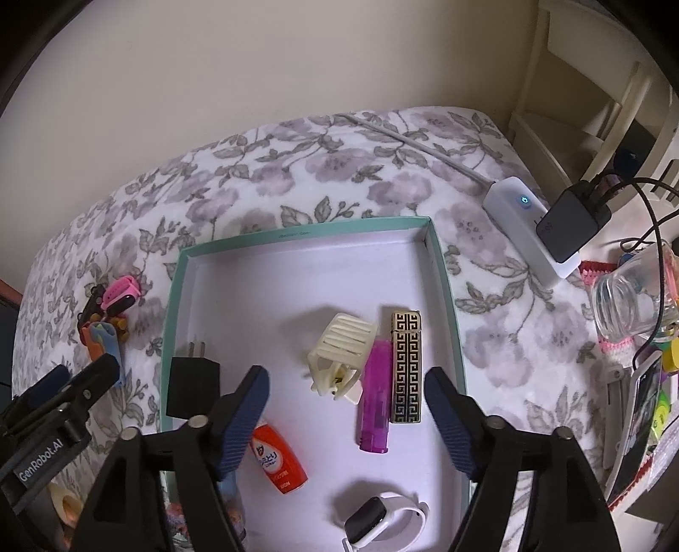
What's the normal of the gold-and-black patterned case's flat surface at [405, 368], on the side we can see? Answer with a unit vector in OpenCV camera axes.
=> (-0.11, -0.42, -0.90)
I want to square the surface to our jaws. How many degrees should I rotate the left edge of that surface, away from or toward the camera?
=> Turn it toward the camera by 6°
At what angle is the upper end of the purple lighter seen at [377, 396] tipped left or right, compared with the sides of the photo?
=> Right by 5°
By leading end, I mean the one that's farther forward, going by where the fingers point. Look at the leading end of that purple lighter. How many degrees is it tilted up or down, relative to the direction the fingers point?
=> Up by 55°
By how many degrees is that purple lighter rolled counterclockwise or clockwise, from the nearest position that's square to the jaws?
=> Clockwise by 7°
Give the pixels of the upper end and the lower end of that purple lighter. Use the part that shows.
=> [381, 340] and [372, 452]
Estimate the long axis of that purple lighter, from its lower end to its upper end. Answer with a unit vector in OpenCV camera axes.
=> (0.10, -0.90, 0.42)
